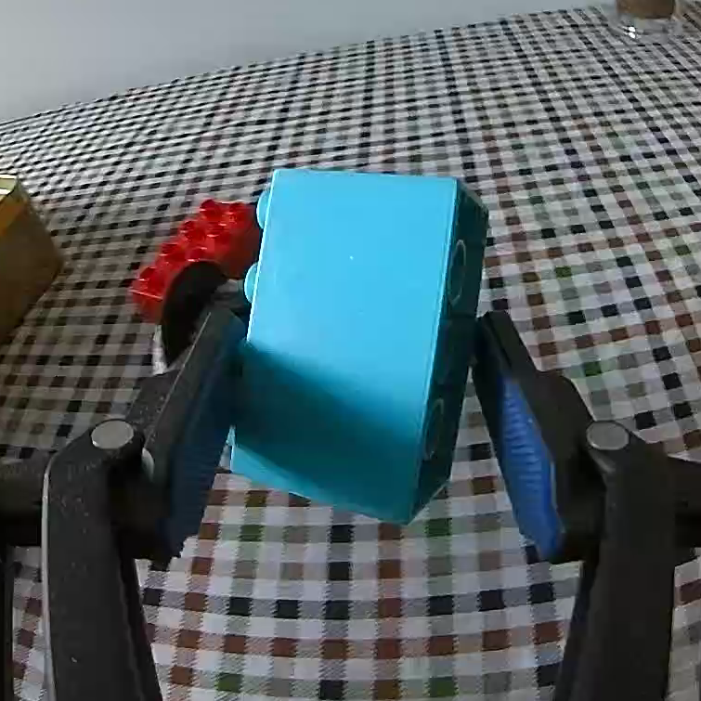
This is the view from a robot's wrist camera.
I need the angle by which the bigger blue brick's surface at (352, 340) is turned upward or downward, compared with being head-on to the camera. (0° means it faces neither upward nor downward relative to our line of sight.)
4° downward
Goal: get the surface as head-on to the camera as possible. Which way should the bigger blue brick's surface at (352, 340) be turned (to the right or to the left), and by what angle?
Turn it 21° to the right
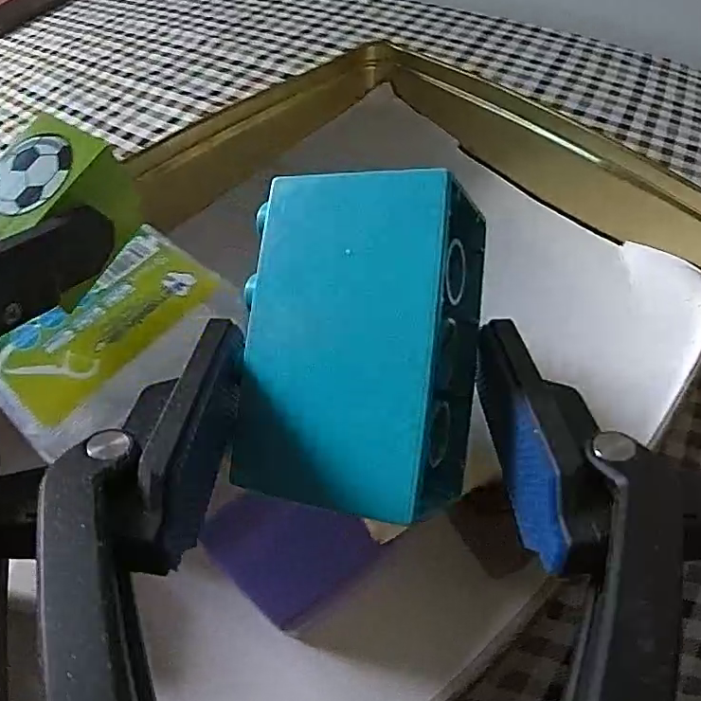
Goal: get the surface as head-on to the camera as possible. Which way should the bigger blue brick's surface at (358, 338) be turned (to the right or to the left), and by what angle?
Turn it 24° to the right
